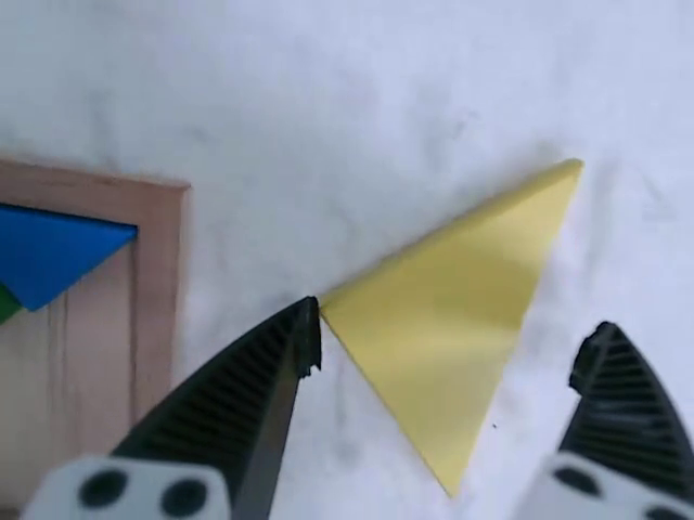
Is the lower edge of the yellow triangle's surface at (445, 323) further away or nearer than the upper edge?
Further away
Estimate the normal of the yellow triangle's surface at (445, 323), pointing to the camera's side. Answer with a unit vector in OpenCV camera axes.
(-0.02, 0.28, -0.96)
